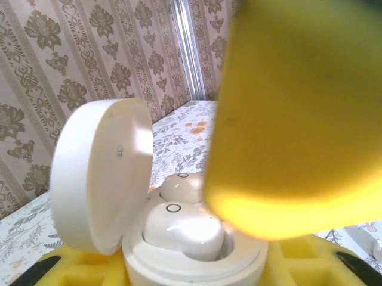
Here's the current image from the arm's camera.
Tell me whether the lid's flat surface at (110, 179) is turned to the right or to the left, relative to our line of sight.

right

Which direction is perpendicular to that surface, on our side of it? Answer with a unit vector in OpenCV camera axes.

[1.00, 0.00, -0.05]

